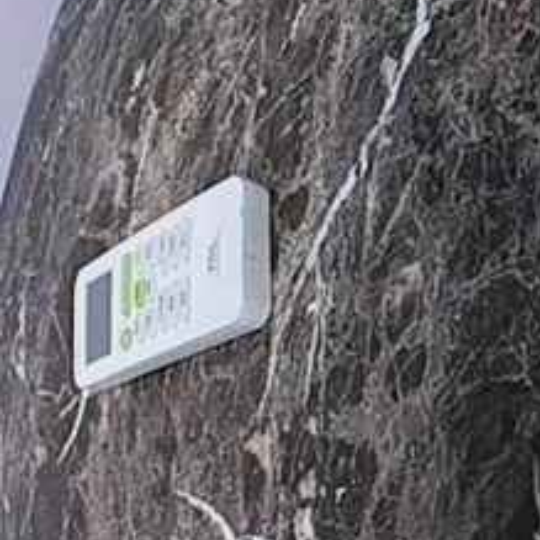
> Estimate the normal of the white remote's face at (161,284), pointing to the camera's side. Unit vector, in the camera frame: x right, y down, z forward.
(-0.78, -0.17, -0.61)
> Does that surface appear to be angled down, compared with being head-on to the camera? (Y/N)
N
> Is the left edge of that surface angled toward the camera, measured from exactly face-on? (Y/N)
N
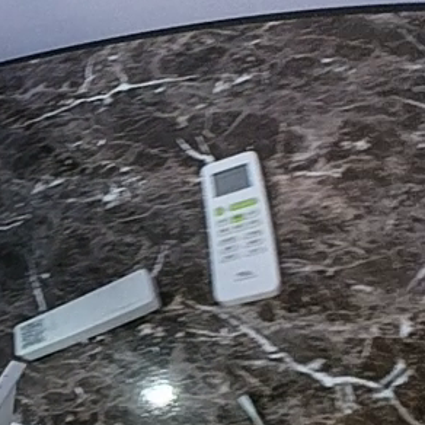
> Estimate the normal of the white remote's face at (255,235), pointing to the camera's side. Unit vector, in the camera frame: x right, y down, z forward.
(-0.40, -0.49, -0.77)
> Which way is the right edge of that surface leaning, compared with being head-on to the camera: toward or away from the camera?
Toward
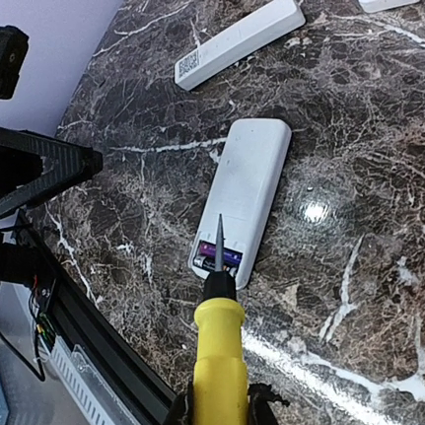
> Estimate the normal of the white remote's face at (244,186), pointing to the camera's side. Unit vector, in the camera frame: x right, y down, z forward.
(-0.64, -0.24, -0.73)
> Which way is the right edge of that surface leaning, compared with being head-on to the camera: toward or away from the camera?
Toward
